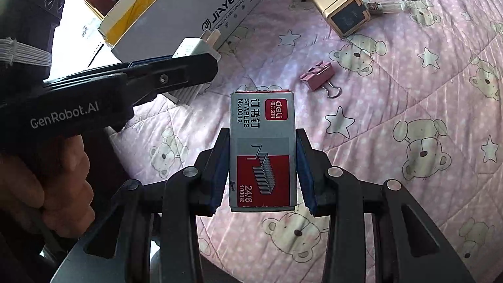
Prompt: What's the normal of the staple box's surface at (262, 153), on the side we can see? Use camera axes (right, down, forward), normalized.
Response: x=-0.07, y=-0.13, z=-0.99

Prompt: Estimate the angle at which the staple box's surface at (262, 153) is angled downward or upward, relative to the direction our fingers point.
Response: 39° up

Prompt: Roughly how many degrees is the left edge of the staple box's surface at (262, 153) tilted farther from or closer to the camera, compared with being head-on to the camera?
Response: 1° farther

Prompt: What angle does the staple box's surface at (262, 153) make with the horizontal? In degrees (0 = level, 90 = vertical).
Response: 21°

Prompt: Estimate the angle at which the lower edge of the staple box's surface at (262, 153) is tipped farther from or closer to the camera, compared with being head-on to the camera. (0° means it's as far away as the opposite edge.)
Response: 4° closer

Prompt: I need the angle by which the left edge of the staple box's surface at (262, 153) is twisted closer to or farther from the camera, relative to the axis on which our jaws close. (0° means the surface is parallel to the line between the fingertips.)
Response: 1° farther

